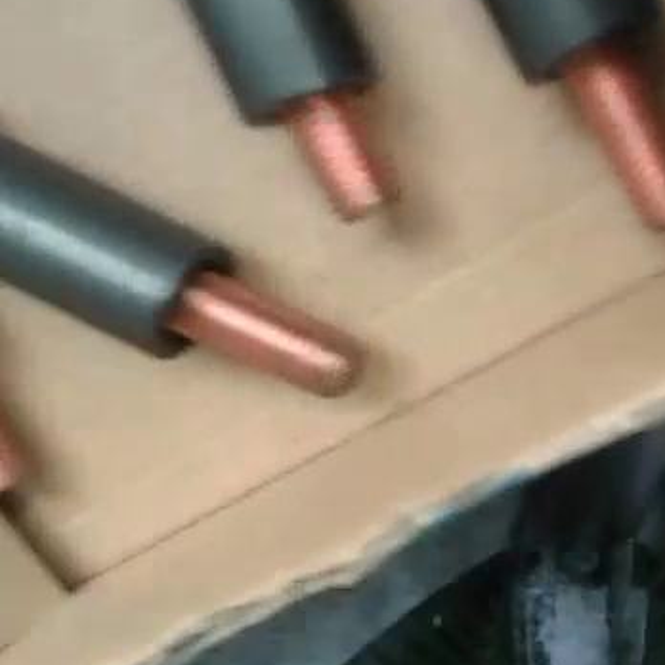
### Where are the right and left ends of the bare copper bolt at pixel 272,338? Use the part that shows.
357,377 and 180,297

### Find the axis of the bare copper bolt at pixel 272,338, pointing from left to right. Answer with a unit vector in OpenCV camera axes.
(0.90, 0.43, -0.12)

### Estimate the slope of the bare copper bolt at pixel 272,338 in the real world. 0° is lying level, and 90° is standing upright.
4°

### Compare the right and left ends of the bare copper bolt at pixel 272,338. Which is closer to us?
right

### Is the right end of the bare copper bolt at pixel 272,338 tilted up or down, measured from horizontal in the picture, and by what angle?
down by 24°

